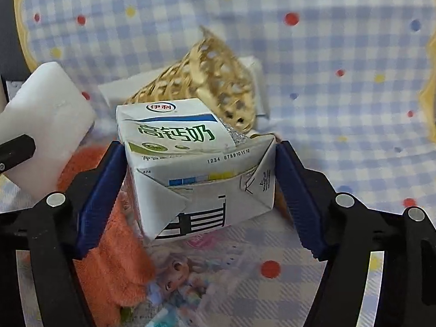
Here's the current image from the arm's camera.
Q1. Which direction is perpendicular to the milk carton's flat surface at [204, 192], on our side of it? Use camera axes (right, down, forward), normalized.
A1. x=0.32, y=0.45, z=-0.83

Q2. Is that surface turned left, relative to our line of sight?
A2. No.

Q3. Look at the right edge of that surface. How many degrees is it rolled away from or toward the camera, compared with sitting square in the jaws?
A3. Away by 15°.

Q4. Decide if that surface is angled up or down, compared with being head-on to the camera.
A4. Down.

